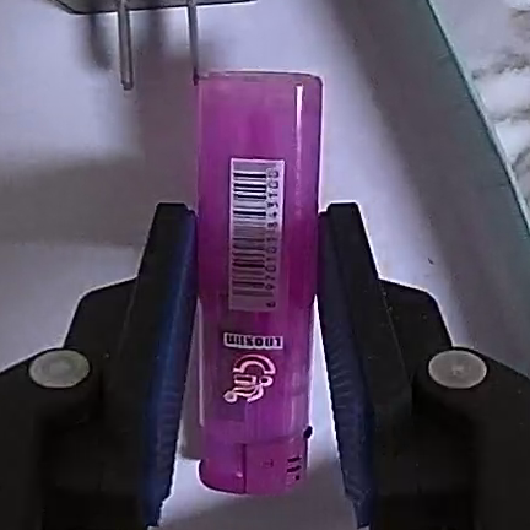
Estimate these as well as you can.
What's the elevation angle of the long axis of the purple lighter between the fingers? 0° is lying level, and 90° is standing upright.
15 degrees
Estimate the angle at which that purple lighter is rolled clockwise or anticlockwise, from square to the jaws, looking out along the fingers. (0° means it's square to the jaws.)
0 degrees
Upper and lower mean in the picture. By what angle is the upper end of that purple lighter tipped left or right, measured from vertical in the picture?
right by 1 degree
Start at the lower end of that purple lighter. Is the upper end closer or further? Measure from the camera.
closer
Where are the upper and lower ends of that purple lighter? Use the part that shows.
x=260, y=71 and x=255, y=495
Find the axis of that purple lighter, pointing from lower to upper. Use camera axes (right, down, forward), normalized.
(0.01, -0.92, -0.39)
